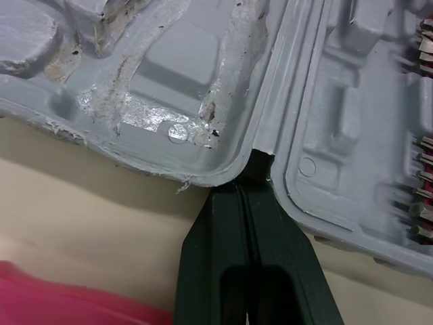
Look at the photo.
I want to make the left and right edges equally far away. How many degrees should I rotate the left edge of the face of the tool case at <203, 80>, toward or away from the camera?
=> turn it 7° away from the camera
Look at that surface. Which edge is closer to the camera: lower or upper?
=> lower
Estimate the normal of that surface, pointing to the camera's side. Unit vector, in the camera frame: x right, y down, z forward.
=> (0.15, -0.27, -0.95)
